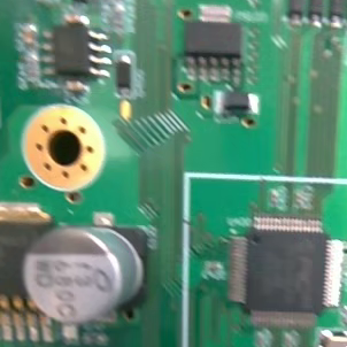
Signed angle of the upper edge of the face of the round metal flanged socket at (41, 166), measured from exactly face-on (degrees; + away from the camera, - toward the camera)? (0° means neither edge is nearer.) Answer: 7
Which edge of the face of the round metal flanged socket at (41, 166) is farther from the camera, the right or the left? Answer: the left edge
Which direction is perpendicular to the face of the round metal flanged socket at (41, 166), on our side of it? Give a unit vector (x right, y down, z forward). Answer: [-0.19, -0.12, -0.98]
